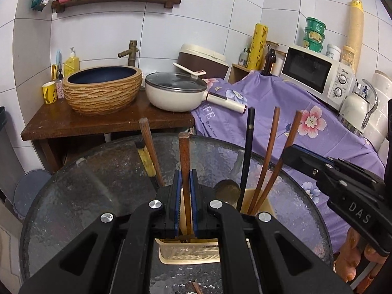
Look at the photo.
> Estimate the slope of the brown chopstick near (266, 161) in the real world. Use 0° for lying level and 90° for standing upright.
64 deg
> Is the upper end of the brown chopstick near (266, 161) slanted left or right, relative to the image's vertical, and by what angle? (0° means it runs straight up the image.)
15 deg right
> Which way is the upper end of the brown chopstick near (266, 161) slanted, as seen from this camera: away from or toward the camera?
toward
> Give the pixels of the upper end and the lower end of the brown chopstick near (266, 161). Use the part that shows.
(277, 107) and (248, 214)
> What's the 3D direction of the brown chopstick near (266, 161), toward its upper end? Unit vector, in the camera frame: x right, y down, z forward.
x=0.17, y=-0.96, z=-0.20
